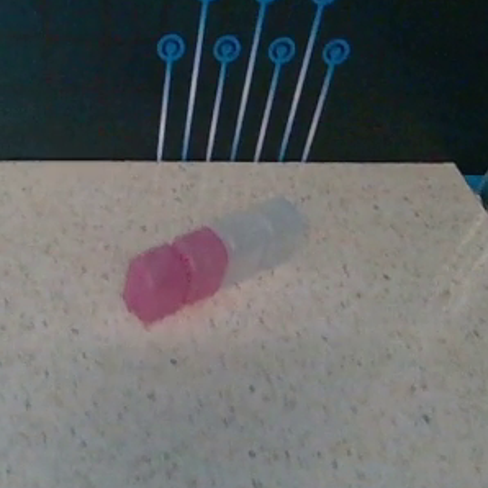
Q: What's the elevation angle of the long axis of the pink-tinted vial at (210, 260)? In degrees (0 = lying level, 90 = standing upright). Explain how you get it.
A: Ends: left (124, 299); right (300, 219)
Axis, right to left (right, down, forward): (-0.75, 0.34, -0.57)
Up: (0.18, -0.73, -0.65)
Result: 1 degree
